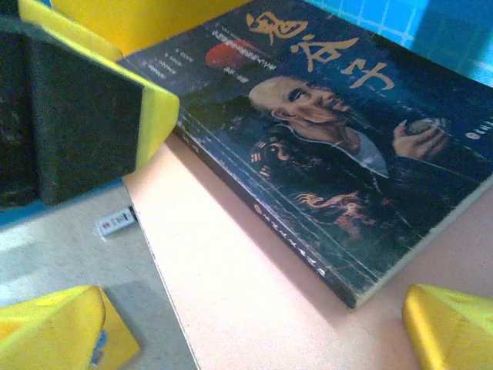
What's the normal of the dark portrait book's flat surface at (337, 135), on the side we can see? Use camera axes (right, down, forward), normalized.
[-0.08, -0.65, -0.76]
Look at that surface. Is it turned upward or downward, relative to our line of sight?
up
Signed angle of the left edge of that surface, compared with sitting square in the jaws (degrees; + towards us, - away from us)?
-3
